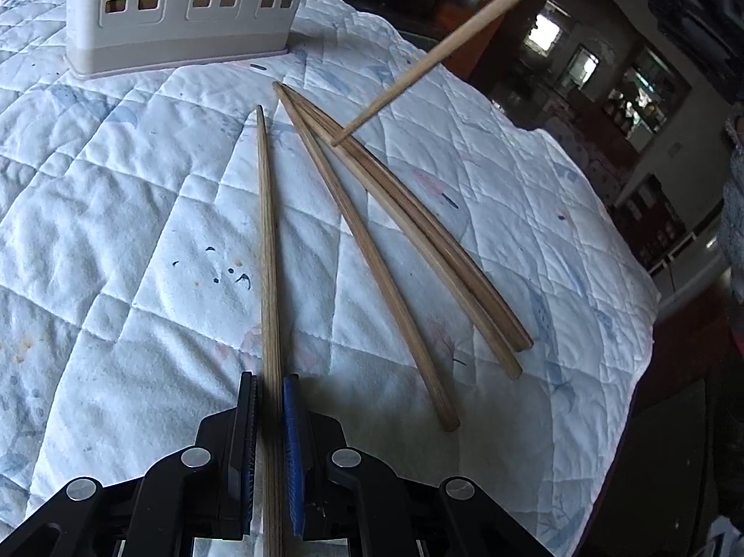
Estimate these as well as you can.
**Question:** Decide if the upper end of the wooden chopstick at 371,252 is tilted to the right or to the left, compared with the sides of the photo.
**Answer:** to the left

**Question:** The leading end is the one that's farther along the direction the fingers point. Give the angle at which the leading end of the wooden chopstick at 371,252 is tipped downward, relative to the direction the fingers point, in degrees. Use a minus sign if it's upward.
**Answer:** -48

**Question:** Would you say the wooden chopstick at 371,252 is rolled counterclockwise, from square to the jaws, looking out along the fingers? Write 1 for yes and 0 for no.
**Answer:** 1

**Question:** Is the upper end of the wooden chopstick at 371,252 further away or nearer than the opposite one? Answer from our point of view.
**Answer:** further away

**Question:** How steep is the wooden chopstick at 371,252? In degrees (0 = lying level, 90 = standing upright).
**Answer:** 1 degree

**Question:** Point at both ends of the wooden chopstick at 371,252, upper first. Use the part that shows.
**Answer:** 272,83 and 451,431

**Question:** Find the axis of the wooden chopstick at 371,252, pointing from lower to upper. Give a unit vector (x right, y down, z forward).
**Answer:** (-0.41, -0.84, 0.35)

